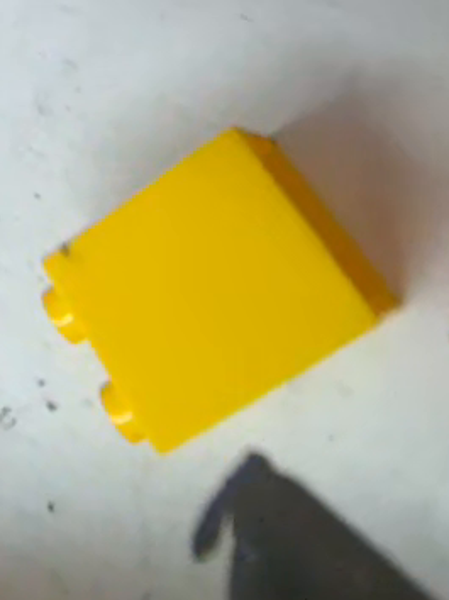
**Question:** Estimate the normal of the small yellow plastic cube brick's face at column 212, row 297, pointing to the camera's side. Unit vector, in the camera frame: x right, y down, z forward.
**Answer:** x=-0.20, y=0.07, z=-0.98

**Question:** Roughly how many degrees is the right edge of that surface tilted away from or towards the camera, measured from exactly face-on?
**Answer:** Towards by 12°.

